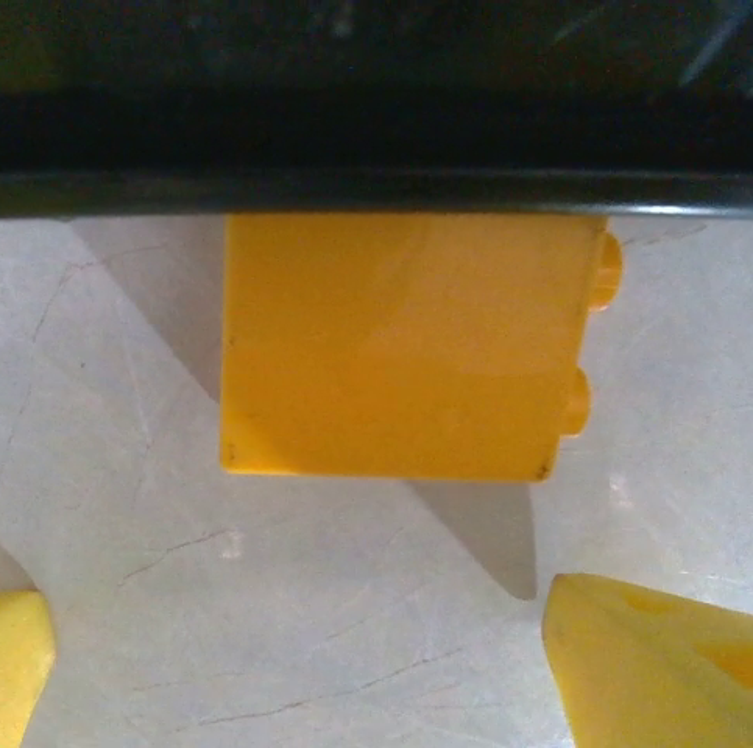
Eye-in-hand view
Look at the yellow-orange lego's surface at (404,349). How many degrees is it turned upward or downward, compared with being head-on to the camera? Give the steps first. Normal (right, down, forward): x=0.15, y=0.33, z=-0.93
Result: down by 18 degrees
